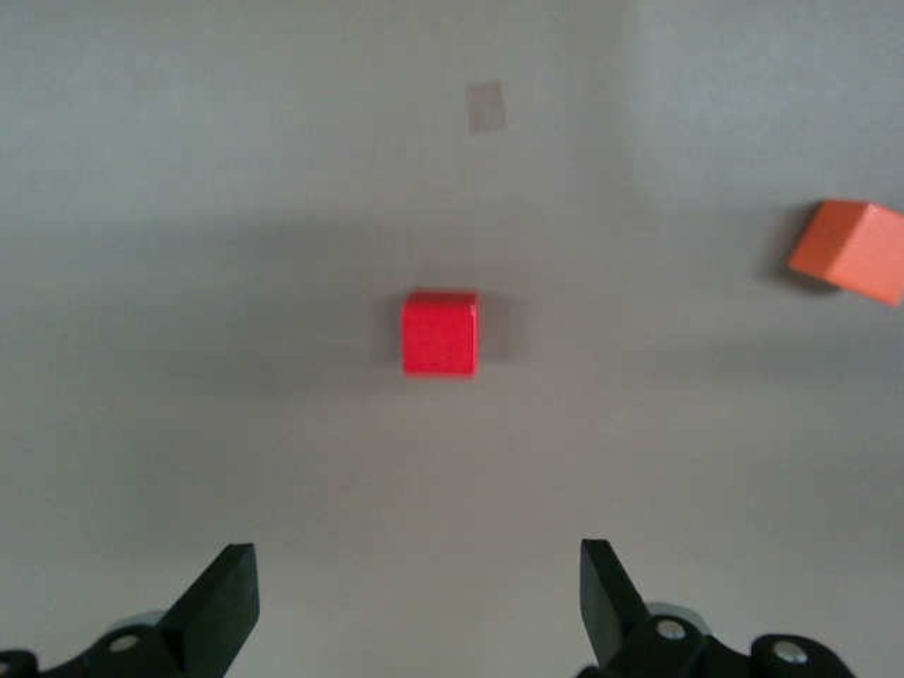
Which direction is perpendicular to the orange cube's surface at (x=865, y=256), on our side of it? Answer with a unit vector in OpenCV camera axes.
[-0.06, 0.30, -0.95]
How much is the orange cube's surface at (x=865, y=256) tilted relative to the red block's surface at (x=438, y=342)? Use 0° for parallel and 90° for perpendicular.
1 deg.
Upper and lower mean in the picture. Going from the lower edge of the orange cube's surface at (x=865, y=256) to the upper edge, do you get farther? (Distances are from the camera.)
No.
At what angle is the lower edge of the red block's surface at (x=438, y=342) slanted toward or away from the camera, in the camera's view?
Away by 17 deg.
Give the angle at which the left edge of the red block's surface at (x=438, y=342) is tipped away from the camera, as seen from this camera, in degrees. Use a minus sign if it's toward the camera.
6
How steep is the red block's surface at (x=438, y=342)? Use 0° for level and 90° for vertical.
1 deg.
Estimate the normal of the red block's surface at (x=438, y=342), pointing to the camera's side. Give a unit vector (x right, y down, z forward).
[-0.07, 0.29, -0.95]
